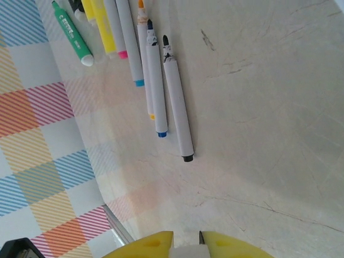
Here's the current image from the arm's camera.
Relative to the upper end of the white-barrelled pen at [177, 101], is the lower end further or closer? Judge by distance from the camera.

Further

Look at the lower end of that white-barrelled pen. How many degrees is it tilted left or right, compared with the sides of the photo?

11 degrees right

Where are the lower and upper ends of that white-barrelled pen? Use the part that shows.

[189, 161] and [164, 36]

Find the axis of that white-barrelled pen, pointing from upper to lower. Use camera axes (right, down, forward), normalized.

(0.20, 0.94, 0.26)

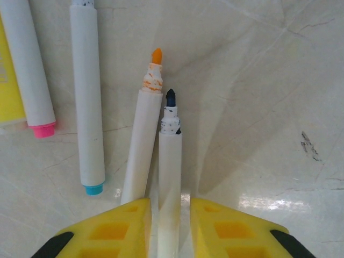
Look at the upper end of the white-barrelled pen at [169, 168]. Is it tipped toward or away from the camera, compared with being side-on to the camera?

Toward the camera

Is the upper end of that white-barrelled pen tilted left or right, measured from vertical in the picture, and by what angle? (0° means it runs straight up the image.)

1 degree right

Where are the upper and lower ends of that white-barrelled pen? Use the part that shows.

[171, 89] and [168, 257]

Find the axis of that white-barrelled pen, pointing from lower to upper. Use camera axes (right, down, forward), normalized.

(0.02, -0.97, -0.23)

